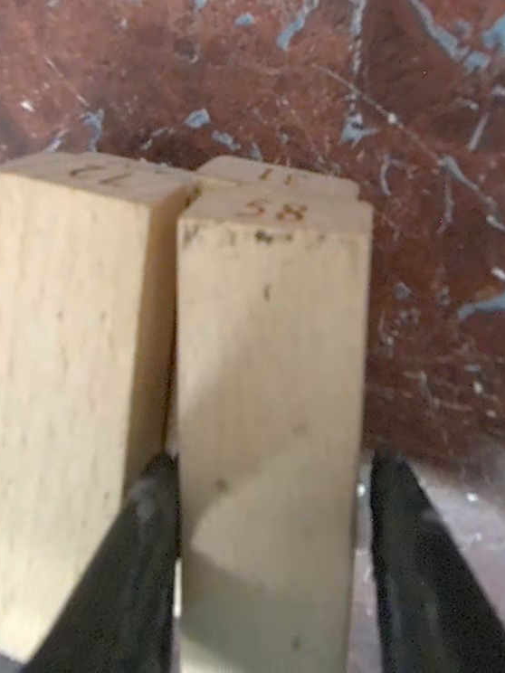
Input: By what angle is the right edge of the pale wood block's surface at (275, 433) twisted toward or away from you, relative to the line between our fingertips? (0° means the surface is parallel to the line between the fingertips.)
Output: Toward me by 8 deg.
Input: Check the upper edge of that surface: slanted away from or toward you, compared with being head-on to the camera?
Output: Toward me.
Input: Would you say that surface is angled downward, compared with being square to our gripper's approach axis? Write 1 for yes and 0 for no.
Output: 0
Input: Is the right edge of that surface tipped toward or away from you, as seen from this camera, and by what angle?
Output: Toward me by 8 deg.
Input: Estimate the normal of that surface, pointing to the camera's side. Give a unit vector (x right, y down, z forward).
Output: (-0.14, 0.46, -0.87)
